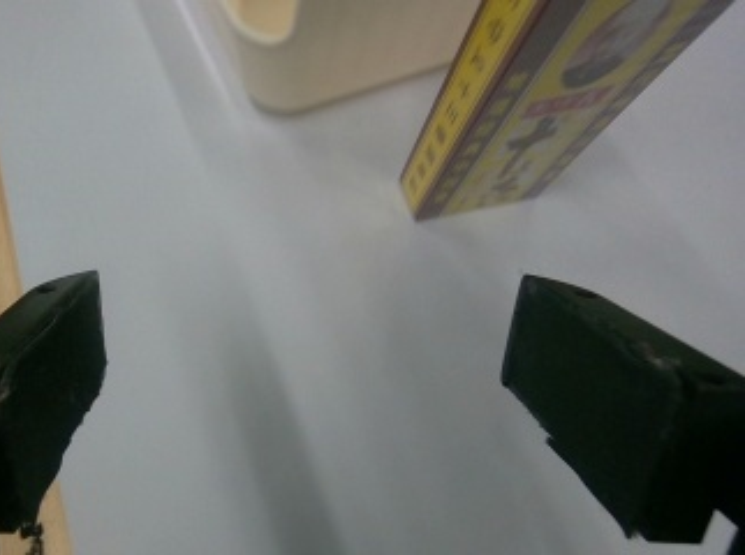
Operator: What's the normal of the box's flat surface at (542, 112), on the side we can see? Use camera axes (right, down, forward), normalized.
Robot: (0.27, 0.91, -0.31)
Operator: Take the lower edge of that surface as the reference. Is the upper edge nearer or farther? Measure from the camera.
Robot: Nearer
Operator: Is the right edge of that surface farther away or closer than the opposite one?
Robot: Farther away
